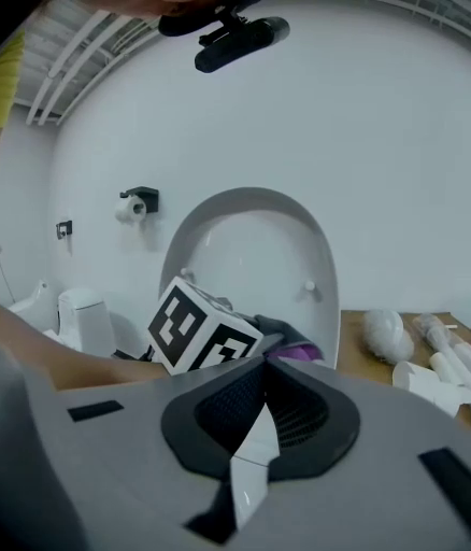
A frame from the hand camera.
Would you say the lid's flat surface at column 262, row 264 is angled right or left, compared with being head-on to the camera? Left.
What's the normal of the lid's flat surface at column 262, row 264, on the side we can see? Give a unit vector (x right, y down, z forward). x=-0.48, y=0.04, z=-0.88
